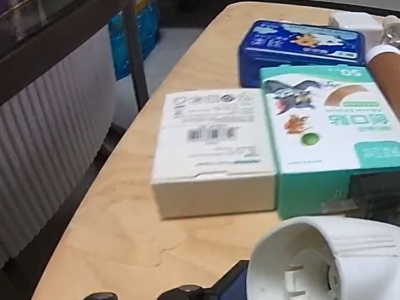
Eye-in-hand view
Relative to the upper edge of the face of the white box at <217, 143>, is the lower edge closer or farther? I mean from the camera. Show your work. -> Normal (right, down, forward): [-0.11, -0.76, -0.64]
Result: closer
